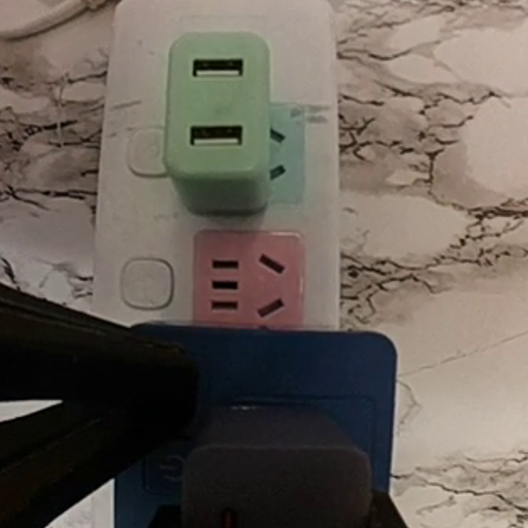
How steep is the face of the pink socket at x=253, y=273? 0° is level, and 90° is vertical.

1°

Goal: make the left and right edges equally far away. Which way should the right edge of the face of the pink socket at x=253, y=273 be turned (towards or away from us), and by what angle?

Turn it 1° towards us

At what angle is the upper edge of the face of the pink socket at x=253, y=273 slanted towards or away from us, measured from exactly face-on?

4° away

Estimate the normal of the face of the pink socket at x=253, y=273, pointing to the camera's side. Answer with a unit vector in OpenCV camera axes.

[0.04, -0.09, -0.99]

